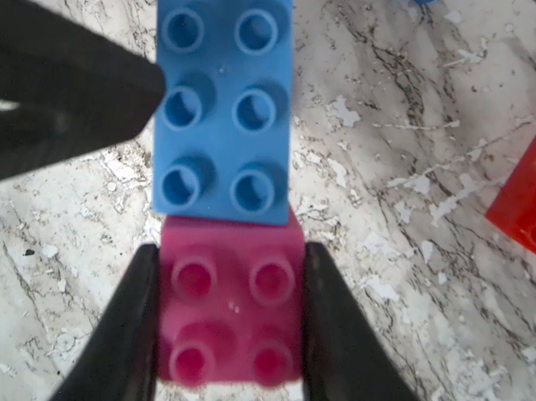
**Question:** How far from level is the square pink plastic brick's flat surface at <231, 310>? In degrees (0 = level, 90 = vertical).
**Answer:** 9°

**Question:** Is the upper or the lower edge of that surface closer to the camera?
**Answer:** upper

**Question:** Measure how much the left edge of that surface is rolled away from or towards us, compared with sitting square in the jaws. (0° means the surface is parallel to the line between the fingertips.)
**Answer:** 2° away

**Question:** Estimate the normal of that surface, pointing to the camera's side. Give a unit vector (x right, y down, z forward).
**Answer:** (0.07, 0.21, -0.98)

